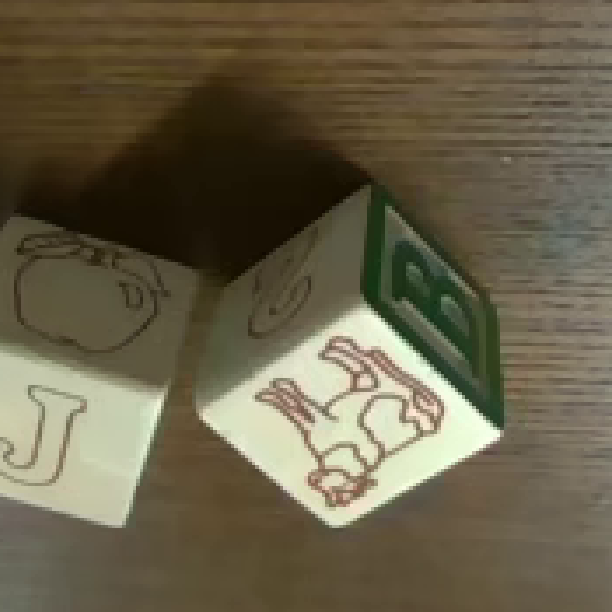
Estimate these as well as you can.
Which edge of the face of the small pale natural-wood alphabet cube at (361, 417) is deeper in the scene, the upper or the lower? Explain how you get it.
Normal (right, down, forward): (-0.08, 0.60, -0.79)
Result: Lower.

